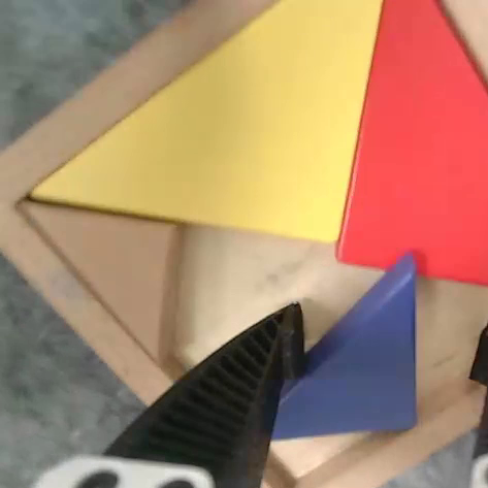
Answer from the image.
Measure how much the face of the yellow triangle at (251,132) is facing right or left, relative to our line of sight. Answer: 6 degrees left
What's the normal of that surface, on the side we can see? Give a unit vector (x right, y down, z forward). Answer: x=-0.12, y=0.21, z=-0.97
